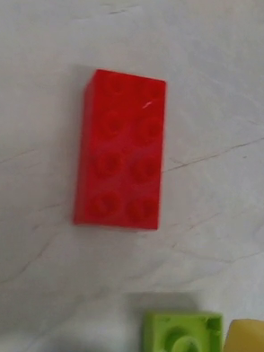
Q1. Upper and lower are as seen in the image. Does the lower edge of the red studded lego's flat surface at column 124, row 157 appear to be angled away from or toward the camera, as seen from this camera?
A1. toward the camera

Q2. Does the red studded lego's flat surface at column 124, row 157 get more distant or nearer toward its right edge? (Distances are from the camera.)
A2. more distant

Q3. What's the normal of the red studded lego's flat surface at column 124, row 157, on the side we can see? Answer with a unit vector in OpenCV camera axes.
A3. (0.37, -0.15, -0.92)

